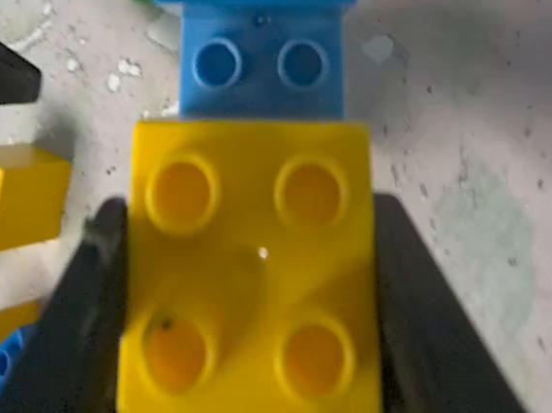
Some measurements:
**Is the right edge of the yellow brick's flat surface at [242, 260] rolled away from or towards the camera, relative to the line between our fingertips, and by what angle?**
towards by 4°

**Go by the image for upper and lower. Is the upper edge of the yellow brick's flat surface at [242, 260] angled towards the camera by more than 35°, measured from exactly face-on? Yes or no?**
no

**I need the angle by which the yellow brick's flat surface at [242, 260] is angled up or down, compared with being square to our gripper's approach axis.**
up by 38°

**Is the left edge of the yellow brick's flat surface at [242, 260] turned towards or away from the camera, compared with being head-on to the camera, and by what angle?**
away by 4°

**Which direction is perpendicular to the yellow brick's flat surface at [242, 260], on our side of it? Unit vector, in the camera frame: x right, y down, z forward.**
x=-0.01, y=0.26, z=-0.97

